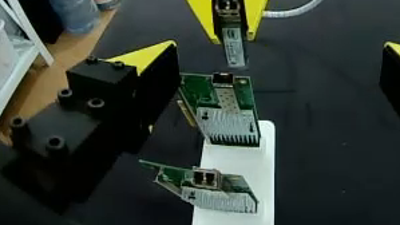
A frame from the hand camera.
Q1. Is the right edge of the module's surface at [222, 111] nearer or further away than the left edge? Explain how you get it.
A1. Normal (right, down, forward): (-0.20, 0.86, -0.47)
Result: Nearer

